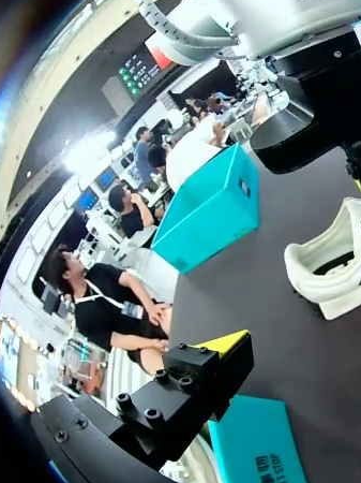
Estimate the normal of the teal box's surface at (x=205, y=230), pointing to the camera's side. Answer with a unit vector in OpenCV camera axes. [-0.18, 0.67, -0.72]
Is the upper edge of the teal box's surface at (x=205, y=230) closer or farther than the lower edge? closer
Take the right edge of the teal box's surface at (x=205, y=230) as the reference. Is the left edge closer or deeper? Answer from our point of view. deeper
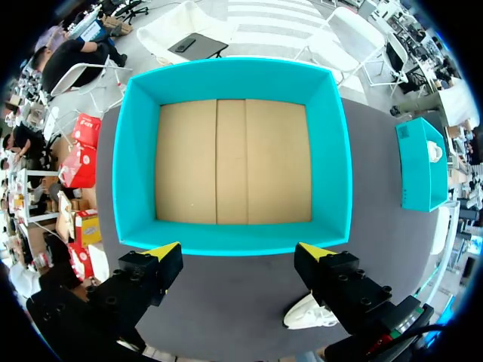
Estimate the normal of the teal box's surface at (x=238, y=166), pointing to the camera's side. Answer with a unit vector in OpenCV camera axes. [0.03, -0.01, -1.00]
